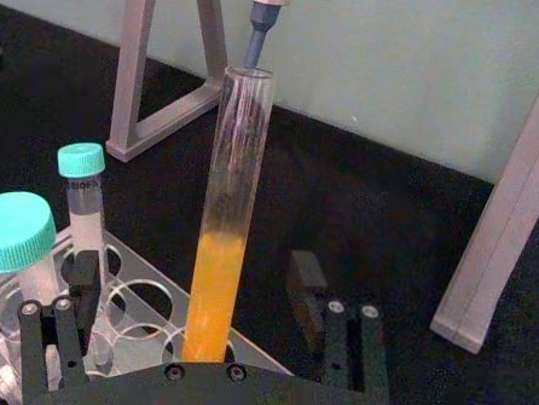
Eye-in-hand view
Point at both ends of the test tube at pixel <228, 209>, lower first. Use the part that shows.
<199, 364> and <254, 69>
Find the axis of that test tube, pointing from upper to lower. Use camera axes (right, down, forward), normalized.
x=-0.20, y=0.87, z=0.44
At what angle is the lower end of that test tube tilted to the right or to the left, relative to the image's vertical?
10 deg to the left
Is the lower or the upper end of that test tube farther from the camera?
the lower end
